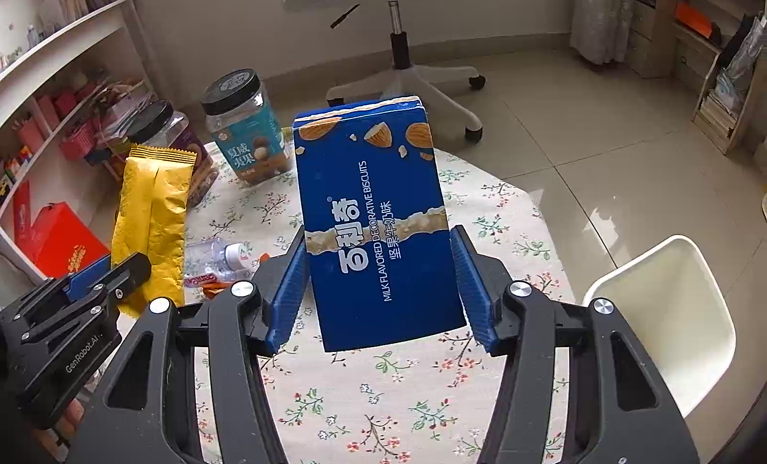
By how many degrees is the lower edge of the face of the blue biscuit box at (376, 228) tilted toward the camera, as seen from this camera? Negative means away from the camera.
1
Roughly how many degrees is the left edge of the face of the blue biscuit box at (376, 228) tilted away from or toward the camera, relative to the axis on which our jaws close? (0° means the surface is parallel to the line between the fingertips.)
2 degrees toward the camera
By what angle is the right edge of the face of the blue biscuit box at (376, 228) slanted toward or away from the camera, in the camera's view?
1 degree away from the camera
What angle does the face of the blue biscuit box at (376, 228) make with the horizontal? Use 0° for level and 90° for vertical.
35 degrees
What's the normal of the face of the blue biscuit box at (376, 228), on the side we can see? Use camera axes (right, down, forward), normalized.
[0.03, 0.00, -1.00]
